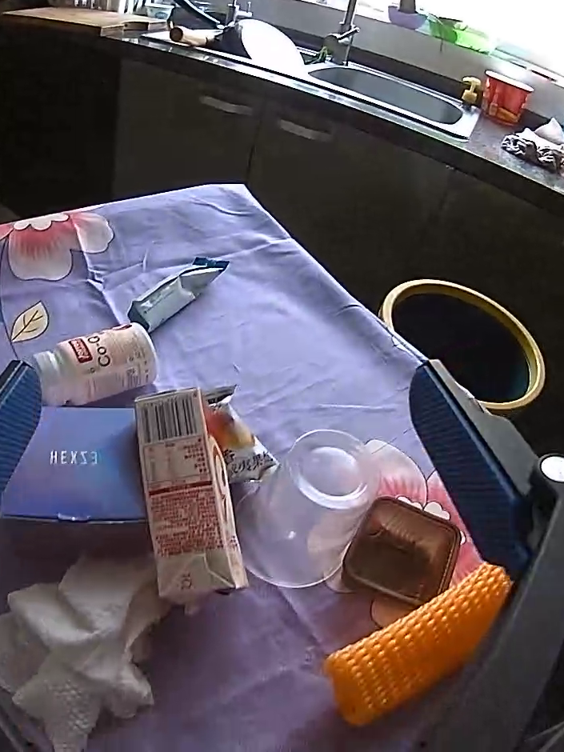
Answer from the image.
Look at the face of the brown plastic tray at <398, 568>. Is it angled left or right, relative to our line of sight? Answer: right
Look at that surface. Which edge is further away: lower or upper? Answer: upper
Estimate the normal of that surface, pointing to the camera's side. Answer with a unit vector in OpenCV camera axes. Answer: [0.20, -0.66, -0.73]
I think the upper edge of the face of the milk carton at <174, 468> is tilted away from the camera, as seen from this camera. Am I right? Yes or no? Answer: yes
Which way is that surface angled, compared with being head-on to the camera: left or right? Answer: left
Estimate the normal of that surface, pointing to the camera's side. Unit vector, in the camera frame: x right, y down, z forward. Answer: [-0.08, -0.46, -0.88]
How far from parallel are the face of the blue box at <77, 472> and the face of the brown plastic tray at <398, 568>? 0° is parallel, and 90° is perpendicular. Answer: 3°
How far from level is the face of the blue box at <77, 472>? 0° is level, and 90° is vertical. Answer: 1°
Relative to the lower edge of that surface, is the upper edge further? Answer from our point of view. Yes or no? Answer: yes
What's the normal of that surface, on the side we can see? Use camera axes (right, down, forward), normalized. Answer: [0.23, -0.68, -0.70]
